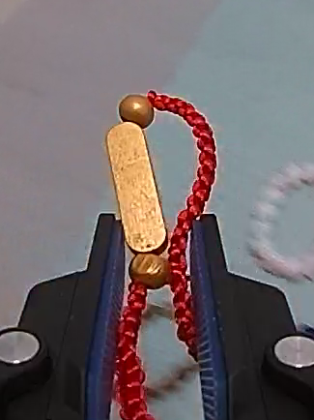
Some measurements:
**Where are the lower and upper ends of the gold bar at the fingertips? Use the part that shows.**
(150, 253) and (120, 122)

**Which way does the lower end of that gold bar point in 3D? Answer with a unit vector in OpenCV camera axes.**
x=0.22, y=0.90, z=-0.37

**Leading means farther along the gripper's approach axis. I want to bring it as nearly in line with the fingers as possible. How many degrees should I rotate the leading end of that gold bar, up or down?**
turn it down by 41 degrees

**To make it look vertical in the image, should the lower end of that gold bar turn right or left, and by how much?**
turn it left by 13 degrees

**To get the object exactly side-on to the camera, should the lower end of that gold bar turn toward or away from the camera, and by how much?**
turn it away from the camera by 24 degrees

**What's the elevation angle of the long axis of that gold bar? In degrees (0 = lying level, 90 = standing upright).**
10 degrees

